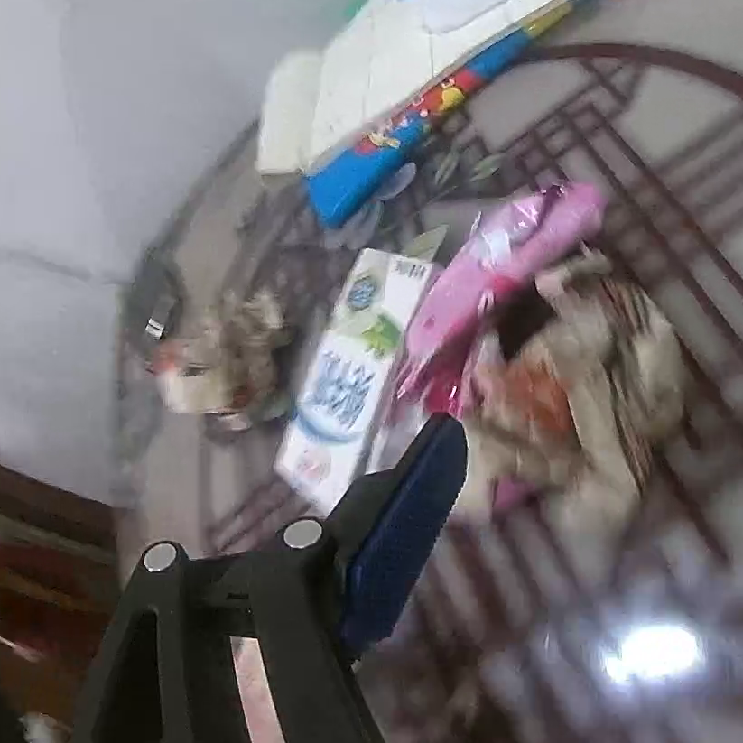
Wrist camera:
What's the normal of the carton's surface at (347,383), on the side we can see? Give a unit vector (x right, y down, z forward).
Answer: x=-0.71, y=-0.28, z=-0.64
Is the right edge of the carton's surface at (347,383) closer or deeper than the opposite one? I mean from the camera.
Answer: closer
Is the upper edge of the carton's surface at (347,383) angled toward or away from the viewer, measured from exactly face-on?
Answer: away
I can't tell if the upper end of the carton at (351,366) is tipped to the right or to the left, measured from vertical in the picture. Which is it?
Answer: right
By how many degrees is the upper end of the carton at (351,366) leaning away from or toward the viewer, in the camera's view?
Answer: toward by 1 deg
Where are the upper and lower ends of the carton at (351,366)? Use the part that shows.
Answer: (406,232) and (307,503)
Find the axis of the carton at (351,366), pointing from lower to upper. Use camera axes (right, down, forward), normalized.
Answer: x=0.37, y=-0.93, z=0.00
